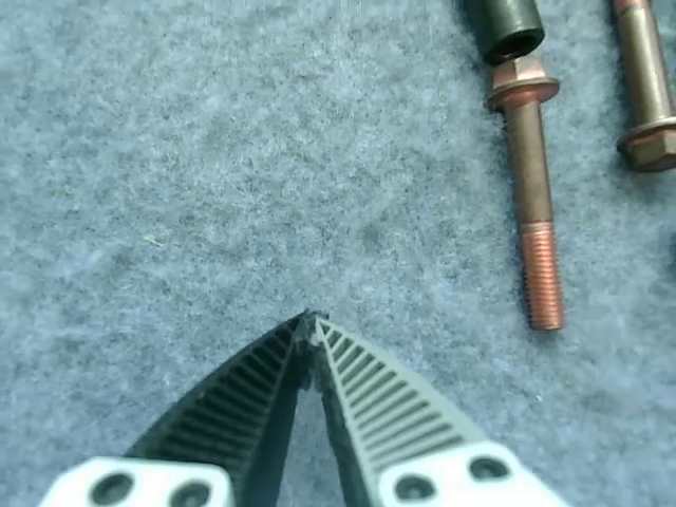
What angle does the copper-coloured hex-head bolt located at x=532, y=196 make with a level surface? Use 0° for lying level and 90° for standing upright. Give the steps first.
Ends: upper x=517, y=58; lower x=548, y=329
Axis, lower to upper (right, down, forward): x=-0.10, y=-0.99, z=0.04
Up: x=-0.06, y=-0.12, z=-0.99
Result: 5 deg
